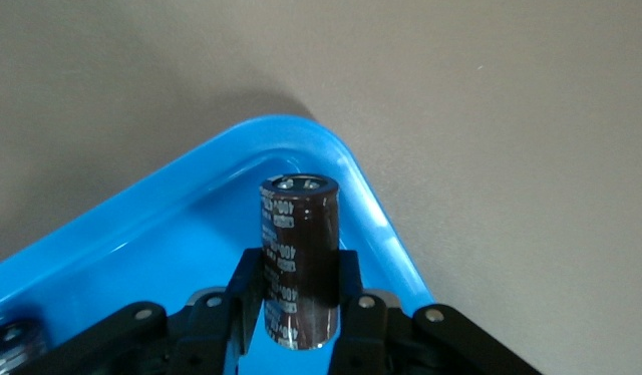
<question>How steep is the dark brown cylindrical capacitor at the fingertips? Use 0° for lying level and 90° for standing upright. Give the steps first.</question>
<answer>Ends: lower (305, 349); upper (294, 174)
Axis, upper to lower (right, down, forward): x=0.04, y=0.95, z=0.30
Up: x=0.16, y=0.30, z=-0.94
Result: 0°</answer>
